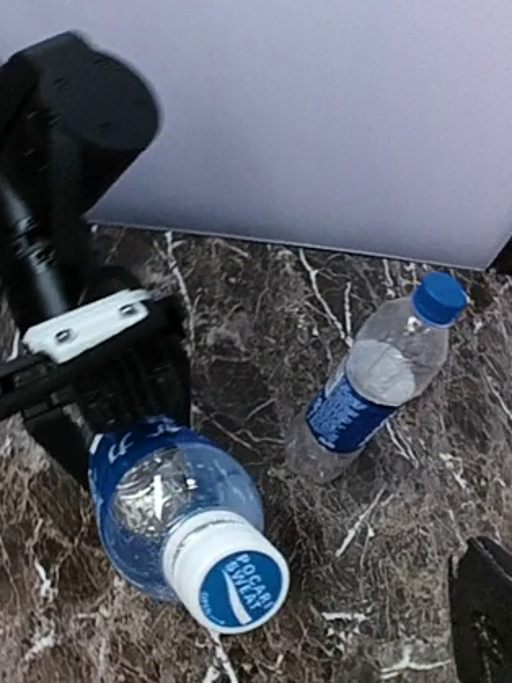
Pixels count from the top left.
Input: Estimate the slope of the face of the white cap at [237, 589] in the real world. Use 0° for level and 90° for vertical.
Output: 39°
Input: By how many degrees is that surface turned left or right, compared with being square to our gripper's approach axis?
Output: 24° right
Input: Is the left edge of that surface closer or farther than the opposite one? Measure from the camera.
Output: closer
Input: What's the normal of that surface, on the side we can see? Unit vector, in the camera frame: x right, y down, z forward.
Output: (0.43, 0.06, -0.90)
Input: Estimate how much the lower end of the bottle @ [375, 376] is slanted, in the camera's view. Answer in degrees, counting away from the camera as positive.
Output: 43
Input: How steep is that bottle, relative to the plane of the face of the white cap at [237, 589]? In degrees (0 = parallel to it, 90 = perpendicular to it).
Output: 49°
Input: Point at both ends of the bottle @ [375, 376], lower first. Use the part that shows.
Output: [292, 470] and [454, 279]
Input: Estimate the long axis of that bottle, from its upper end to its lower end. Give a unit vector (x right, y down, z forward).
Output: (-0.36, 0.62, 0.70)
